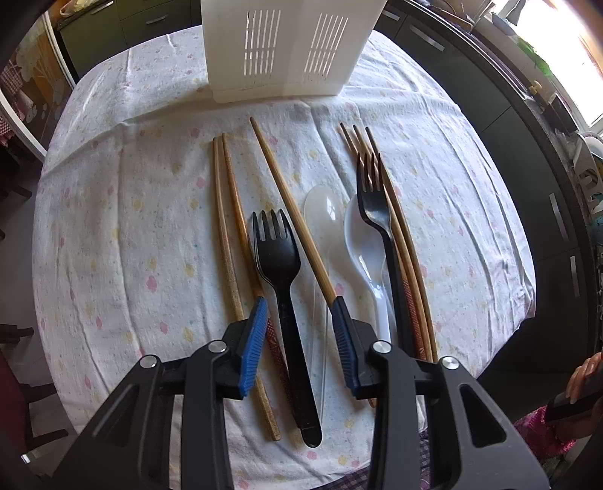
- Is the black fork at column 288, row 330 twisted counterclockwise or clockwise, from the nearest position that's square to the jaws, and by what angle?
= 12 deg counterclockwise.
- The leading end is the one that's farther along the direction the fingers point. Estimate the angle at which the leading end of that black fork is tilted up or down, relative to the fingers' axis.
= 63 deg up.
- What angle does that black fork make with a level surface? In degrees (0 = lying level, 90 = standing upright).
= 2 deg.
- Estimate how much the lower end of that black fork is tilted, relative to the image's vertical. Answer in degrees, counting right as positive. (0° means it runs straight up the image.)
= 11
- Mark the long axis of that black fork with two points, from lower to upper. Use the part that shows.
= column 314, row 447 and column 267, row 209
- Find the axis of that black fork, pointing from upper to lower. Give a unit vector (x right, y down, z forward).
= x=0.18, y=0.96, z=-0.20
